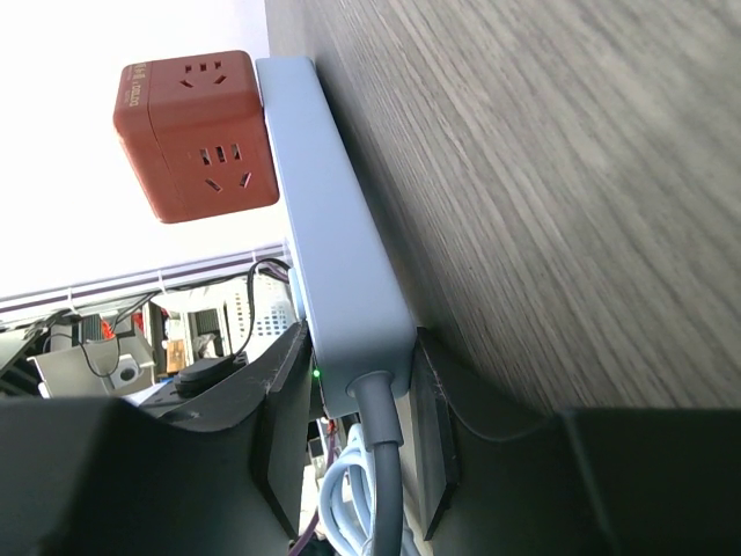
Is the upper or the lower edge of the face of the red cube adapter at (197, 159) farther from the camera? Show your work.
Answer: Normal (right, down, forward): x=0.28, y=0.75, z=-0.60
Result: lower
